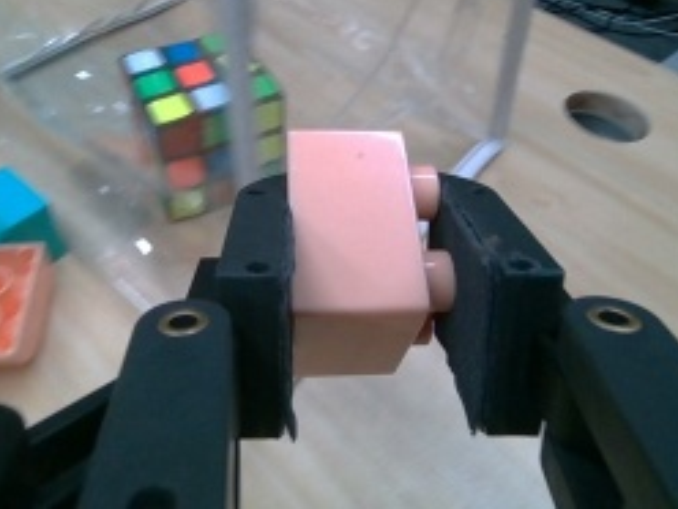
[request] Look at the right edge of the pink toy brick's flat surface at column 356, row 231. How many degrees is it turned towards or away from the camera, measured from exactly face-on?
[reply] away by 7°
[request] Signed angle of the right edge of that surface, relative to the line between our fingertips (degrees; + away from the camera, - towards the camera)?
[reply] 2
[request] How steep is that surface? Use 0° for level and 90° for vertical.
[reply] 11°
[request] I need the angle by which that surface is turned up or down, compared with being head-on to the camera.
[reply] up by 31°
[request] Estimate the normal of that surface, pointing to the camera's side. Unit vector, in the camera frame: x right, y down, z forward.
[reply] [0.08, -0.47, -0.88]
